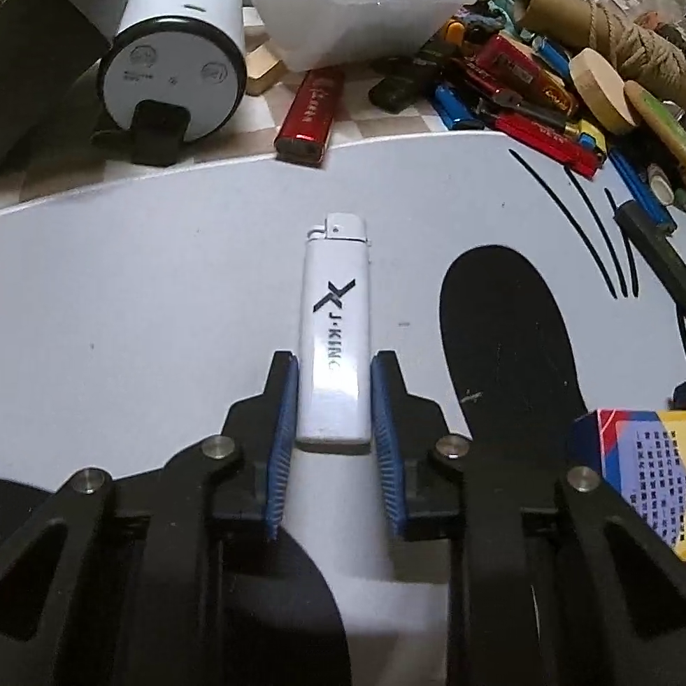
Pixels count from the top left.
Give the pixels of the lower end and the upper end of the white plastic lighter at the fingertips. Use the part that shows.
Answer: column 337, row 446 and column 335, row 213
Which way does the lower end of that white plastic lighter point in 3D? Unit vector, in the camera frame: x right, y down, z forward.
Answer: [0.02, 0.90, -0.43]
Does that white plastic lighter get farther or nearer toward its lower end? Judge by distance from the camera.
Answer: nearer
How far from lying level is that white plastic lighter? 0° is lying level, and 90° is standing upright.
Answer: 1°
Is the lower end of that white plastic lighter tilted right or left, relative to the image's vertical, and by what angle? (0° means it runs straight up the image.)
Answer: right by 1°
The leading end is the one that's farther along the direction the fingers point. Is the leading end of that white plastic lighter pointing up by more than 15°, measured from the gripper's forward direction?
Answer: yes
